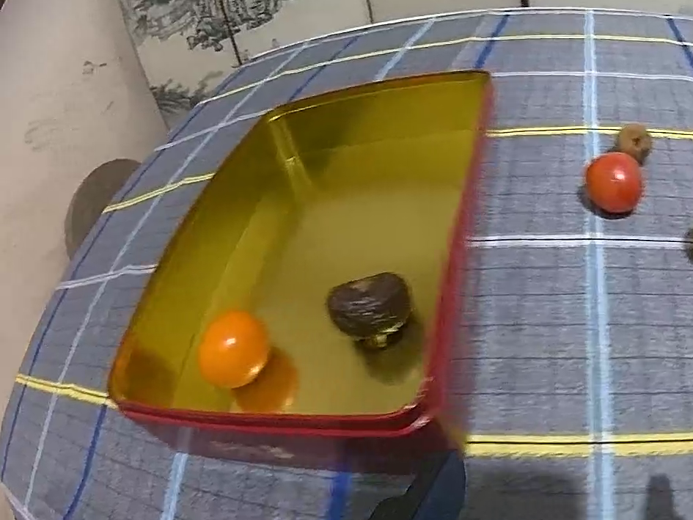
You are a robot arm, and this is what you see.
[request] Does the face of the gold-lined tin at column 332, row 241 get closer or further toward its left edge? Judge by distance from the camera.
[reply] Further.
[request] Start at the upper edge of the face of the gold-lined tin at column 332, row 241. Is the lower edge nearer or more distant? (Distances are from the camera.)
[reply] Nearer.
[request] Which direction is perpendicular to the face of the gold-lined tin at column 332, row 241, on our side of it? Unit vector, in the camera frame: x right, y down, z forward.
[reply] x=-0.37, y=-0.67, z=-0.64
